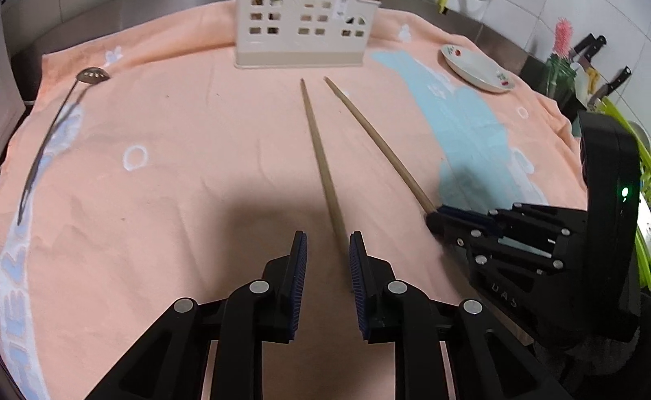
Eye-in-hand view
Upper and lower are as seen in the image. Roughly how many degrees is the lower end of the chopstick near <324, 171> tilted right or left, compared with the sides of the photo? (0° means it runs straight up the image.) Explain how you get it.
Ends: lower <348, 264>; upper <301, 78>
Result: Right by 14°.
